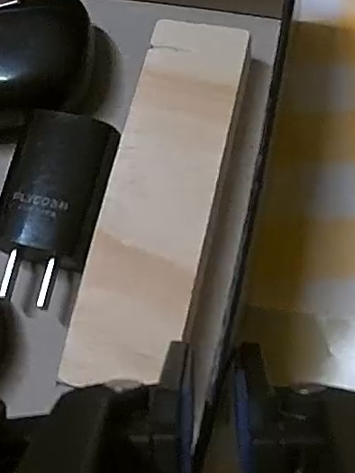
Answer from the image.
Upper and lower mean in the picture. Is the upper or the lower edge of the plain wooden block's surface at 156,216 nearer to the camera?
lower
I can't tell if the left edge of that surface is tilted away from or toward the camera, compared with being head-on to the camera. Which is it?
away
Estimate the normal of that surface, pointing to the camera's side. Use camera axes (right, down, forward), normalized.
[-0.11, -0.30, -0.95]
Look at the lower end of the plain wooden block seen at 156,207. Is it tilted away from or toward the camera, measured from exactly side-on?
toward
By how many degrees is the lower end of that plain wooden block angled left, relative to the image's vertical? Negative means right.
15
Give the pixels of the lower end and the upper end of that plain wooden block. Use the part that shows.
108,395 and 207,19
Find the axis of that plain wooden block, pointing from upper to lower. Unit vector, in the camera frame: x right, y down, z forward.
[-0.23, 0.94, -0.26]
